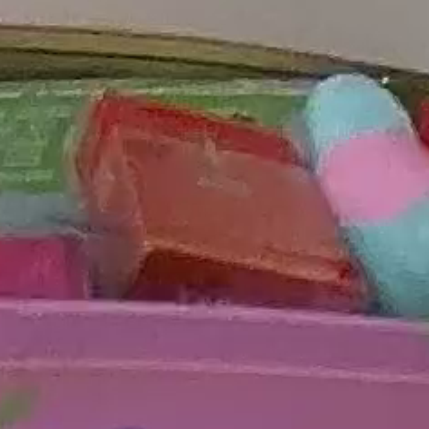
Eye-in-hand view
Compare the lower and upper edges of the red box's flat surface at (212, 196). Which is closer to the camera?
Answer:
Lower
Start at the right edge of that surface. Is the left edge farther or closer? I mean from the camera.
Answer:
Closer
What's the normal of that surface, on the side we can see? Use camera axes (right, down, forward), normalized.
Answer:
x=0.36, y=-0.83, z=-0.43
